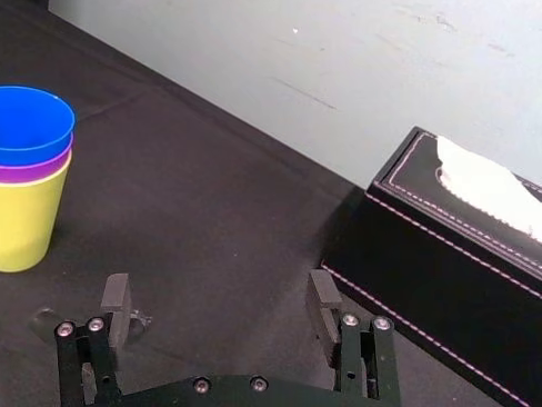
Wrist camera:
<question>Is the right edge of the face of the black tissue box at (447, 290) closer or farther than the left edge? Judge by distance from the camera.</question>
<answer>Closer.</answer>
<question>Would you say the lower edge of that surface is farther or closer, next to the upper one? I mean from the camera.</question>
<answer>Farther.</answer>
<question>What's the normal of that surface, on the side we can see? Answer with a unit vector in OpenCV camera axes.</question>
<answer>[-0.48, 0.44, -0.76]</answer>
